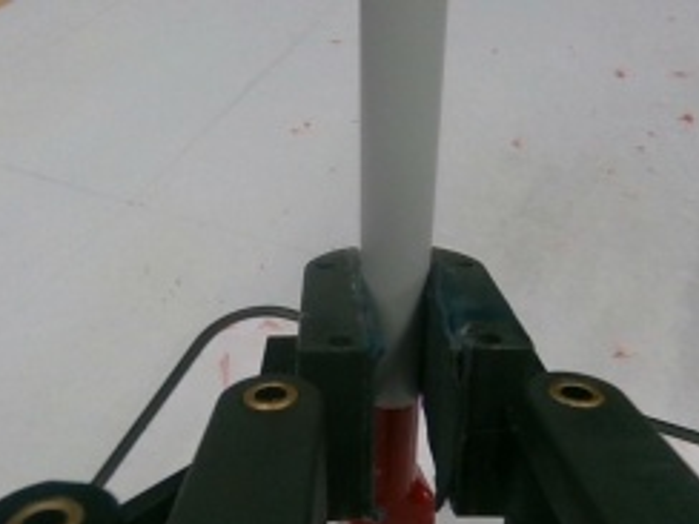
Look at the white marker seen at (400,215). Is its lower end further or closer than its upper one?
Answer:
further
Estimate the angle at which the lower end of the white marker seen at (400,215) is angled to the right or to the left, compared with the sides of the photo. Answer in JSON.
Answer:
{"direction": "left", "degrees": 1}
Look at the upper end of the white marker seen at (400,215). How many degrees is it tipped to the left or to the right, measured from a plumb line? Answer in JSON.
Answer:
{"direction": "left", "degrees": 4}
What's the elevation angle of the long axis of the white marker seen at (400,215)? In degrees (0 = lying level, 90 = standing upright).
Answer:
72 deg
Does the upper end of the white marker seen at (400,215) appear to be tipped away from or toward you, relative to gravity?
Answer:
away
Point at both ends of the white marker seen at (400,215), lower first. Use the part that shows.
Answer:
(398,405) and (402,0)
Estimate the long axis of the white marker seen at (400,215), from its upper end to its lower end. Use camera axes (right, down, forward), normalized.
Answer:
[0.03, 0.90, 0.42]
